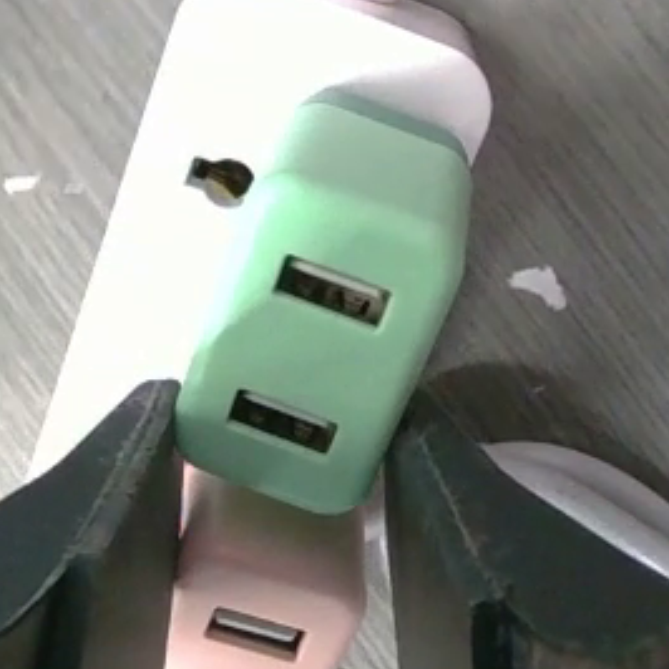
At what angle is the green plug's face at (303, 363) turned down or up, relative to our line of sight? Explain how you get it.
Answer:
Normal (right, down, forward): (-0.05, 0.36, -0.93)
Result: 23° down
